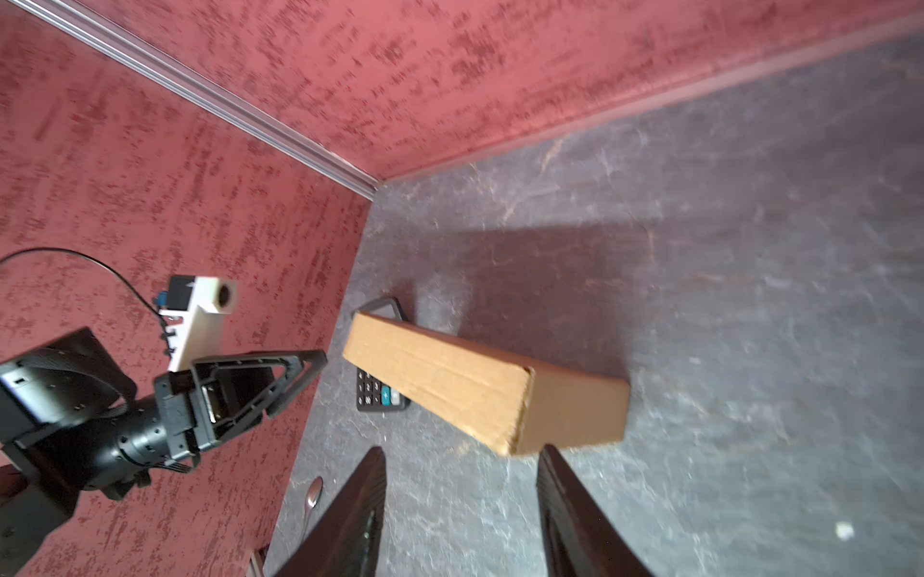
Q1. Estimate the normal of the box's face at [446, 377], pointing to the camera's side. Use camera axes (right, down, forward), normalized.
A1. (-0.67, -0.32, -0.67)

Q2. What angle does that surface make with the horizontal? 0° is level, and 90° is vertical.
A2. 3°

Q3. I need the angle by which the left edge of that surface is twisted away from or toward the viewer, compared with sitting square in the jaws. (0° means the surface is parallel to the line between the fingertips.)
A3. away from the viewer by 43°

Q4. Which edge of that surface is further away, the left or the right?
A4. the left edge

